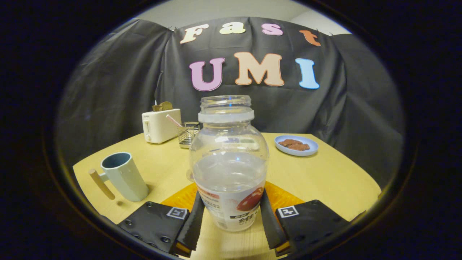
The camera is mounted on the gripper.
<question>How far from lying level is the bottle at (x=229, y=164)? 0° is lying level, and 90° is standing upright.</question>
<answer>72°.</answer>
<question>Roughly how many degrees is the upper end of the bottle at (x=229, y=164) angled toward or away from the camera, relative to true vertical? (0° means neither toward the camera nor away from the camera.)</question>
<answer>18° away from the camera.</answer>
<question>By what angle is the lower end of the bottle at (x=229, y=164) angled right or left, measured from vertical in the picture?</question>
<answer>5° right.</answer>
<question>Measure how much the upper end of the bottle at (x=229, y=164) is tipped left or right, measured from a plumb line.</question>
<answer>3° left.</answer>
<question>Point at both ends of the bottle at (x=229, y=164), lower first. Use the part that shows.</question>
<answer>(x=236, y=231) and (x=225, y=95)</answer>
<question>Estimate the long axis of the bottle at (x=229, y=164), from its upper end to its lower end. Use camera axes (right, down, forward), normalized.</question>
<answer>[0.06, 1.00, -0.01]</answer>
